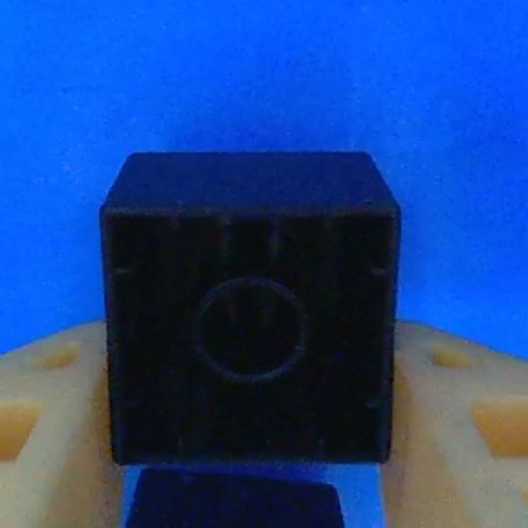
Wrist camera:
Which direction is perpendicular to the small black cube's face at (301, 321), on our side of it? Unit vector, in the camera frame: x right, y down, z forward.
x=0.01, y=0.35, z=-0.94
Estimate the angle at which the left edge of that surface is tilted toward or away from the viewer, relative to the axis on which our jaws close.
1 deg away from the viewer
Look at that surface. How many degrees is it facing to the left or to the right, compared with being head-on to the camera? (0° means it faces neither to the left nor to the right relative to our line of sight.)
4 deg to the right
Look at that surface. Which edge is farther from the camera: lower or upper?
the lower edge
